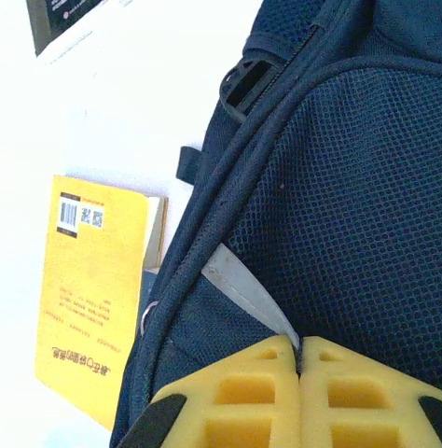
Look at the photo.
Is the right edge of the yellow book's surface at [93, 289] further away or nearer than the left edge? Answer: Nearer
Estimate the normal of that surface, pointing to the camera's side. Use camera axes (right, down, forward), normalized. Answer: (-0.62, 0.01, -0.79)
